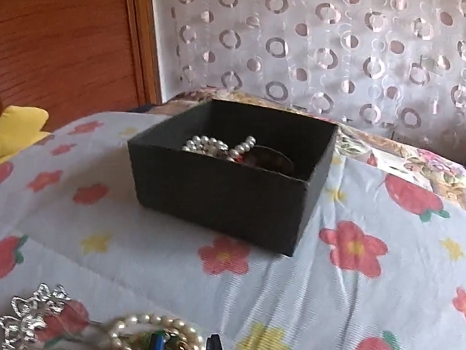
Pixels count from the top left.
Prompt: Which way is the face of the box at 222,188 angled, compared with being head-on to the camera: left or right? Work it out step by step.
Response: Normal (right, down, forward): x=-0.43, y=0.44, z=-0.79
Result: Left.

